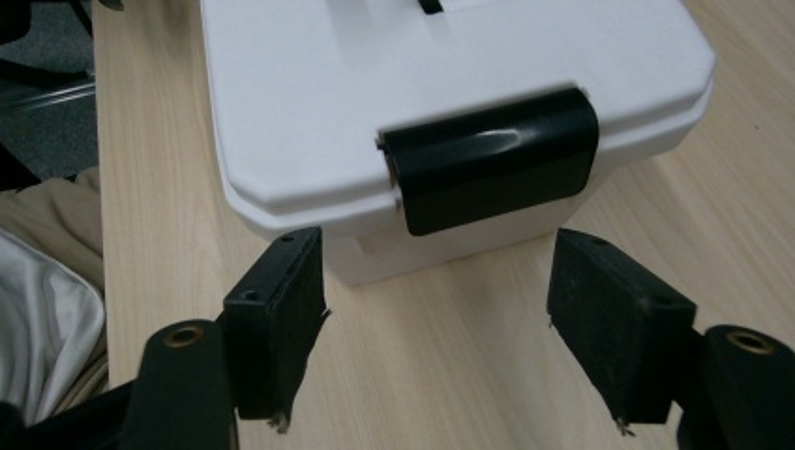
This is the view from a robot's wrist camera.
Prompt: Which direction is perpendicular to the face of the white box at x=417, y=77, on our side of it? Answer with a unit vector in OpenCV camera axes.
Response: [-0.04, -0.35, -0.94]

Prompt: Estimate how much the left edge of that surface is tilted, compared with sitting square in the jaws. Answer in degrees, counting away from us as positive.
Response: 3

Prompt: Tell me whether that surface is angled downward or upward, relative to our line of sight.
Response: upward

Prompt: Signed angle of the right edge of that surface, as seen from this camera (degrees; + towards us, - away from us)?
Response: 0

